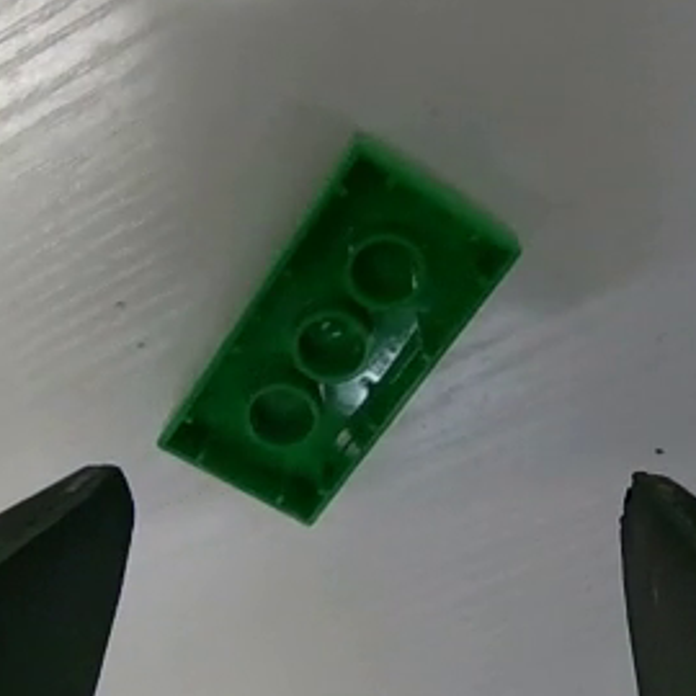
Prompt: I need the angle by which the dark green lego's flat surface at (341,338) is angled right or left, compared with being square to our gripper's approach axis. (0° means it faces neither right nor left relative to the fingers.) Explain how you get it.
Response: Normal (right, down, forward): [-0.04, 0.39, -0.92]
Fingers: [0.04, -0.75, 0.66]
Result: 1 deg right.

